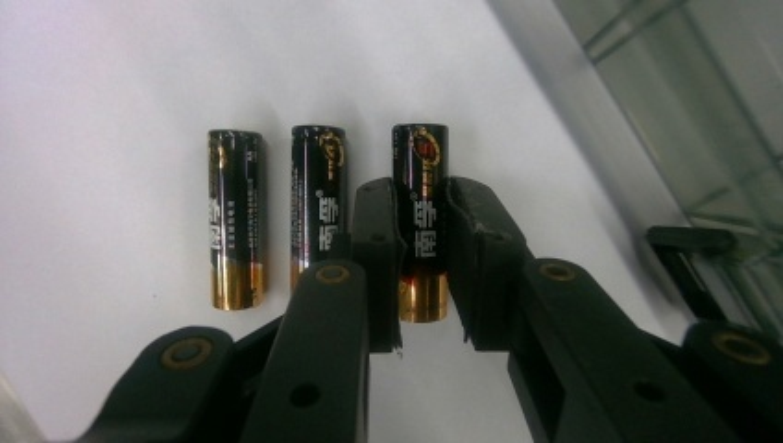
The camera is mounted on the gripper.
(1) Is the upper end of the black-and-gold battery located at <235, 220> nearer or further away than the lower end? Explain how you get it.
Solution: Ends: upper <234, 130>; lower <237, 309>
Axis, lower to upper (right, down, forward): x=0.03, y=-0.99, z=-0.13
Result: Nearer.
